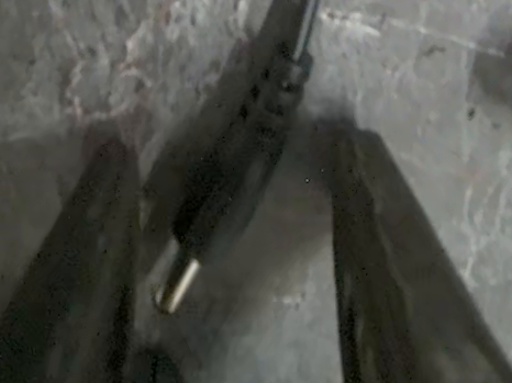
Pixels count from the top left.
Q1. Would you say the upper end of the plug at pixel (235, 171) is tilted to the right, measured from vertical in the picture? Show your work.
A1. Ends: upper (301, 50); lower (159, 309)
Result: Yep

